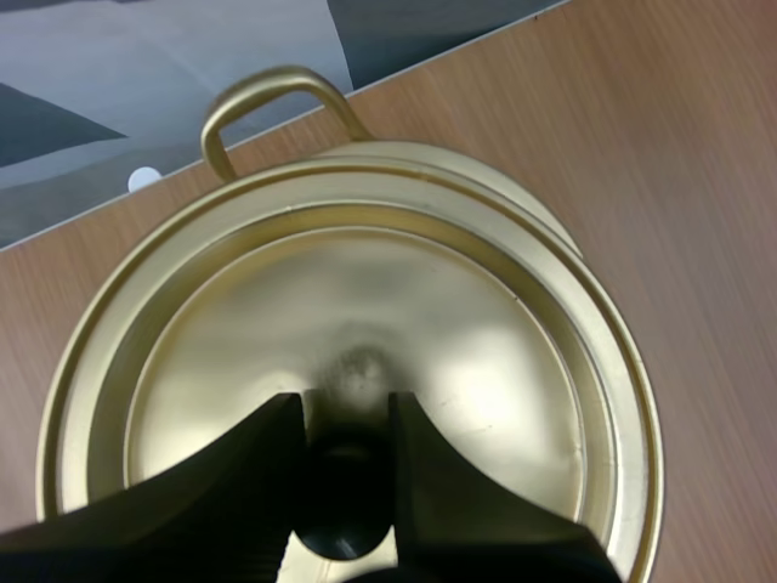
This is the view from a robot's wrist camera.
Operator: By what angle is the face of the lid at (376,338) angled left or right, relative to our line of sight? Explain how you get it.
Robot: Normal (right, down, forward): [-0.04, -0.02, -1.00]
Result: Left by 4°.
